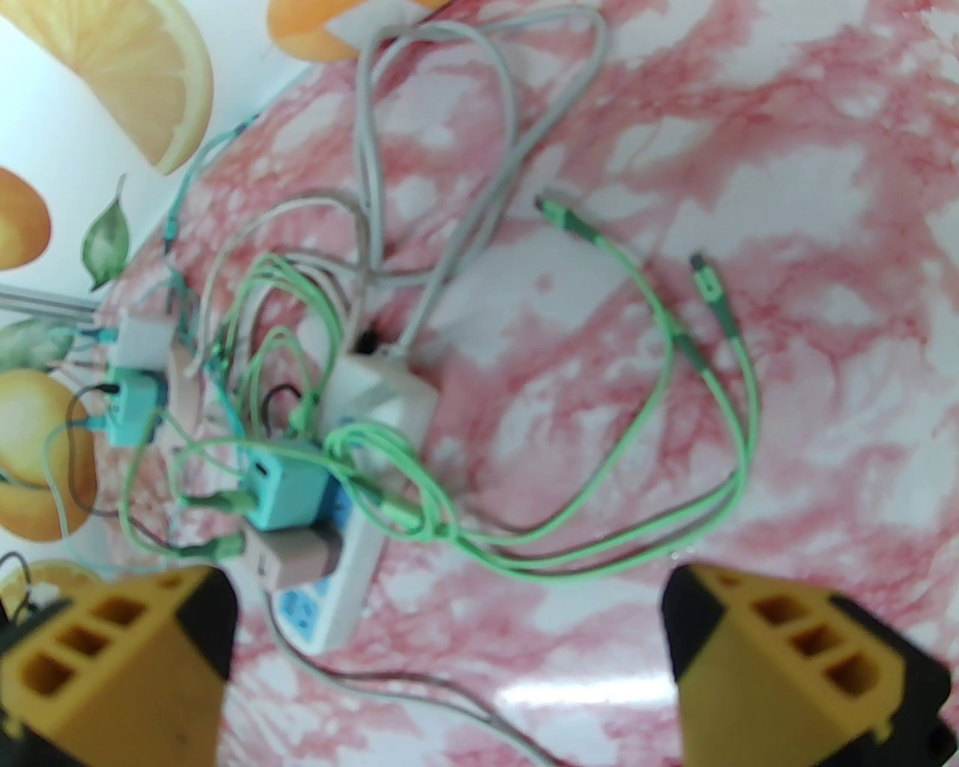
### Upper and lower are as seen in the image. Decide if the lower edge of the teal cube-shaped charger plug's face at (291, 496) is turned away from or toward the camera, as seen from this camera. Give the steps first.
Normal (right, down, forward): [0.77, 0.36, -0.53]
Result: Away from the camera.

